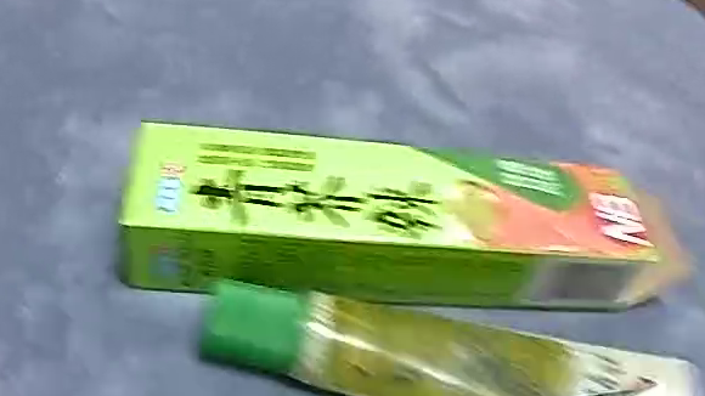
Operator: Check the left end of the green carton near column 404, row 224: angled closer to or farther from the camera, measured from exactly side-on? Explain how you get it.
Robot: Ends: left column 121, row 194; right column 687, row 252
Axis, right to left (right, down, forward): x=-0.99, y=-0.11, z=-0.13
Result: Closer to the camera
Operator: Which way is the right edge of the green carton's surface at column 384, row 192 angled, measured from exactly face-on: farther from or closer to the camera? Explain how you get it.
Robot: Normal (right, down, forward): x=0.15, y=-0.68, z=-0.72
Result: Farther from the camera
